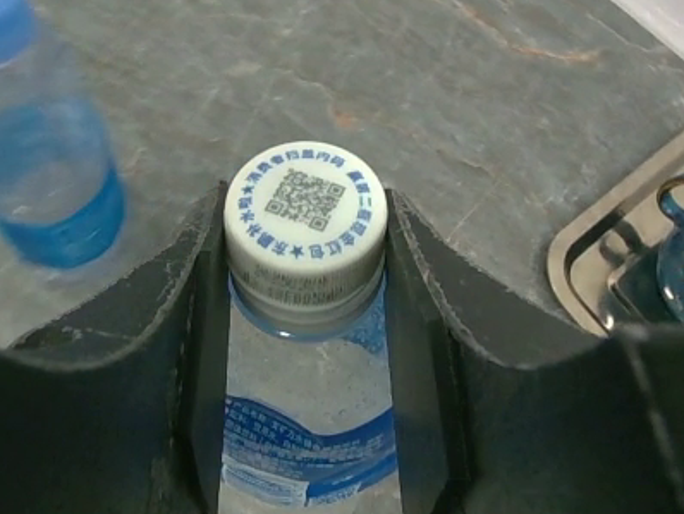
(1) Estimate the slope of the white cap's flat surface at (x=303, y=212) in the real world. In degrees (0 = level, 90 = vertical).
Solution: 14 degrees.
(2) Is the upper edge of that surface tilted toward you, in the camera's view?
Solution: No.
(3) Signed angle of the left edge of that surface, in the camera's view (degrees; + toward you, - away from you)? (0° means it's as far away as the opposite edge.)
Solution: 4
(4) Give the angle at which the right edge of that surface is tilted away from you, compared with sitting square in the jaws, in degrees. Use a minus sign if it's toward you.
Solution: 5
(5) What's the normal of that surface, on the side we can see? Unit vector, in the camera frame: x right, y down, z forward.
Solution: x=0.11, y=-0.54, z=-0.84
